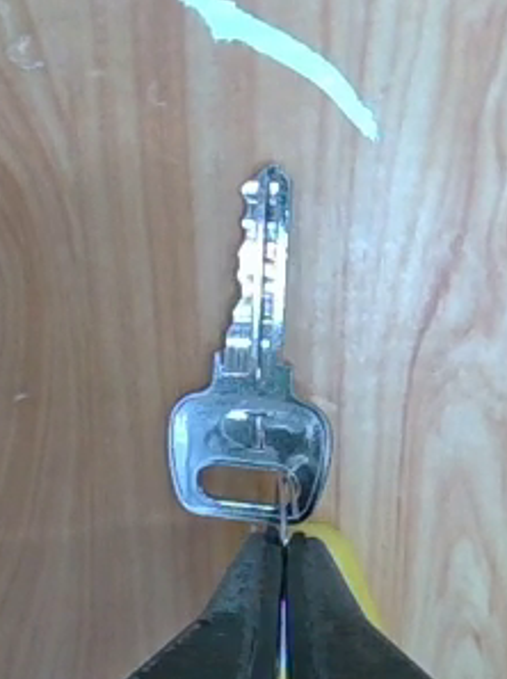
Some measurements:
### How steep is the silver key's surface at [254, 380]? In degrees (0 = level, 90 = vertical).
3°

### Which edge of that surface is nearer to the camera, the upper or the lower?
Upper

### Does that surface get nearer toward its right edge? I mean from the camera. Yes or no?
No

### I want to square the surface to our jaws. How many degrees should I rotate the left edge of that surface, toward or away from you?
Turn it 10° away from me

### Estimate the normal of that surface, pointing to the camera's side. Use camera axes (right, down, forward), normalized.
[0.14, 0.21, -0.97]

